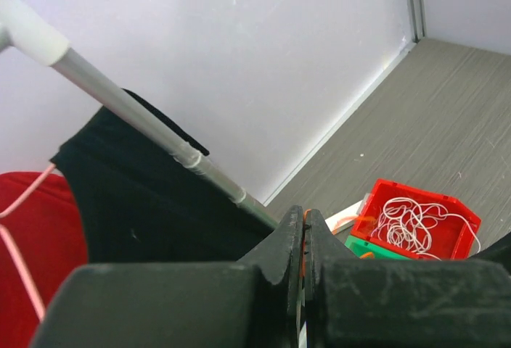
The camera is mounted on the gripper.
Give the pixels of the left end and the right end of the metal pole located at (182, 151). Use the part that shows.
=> (60, 57) and (277, 225)
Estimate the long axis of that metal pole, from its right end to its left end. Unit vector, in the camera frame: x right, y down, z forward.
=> (-0.47, -0.46, -0.76)
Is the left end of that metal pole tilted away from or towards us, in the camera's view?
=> Towards
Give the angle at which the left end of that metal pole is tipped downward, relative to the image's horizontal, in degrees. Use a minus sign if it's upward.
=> -38
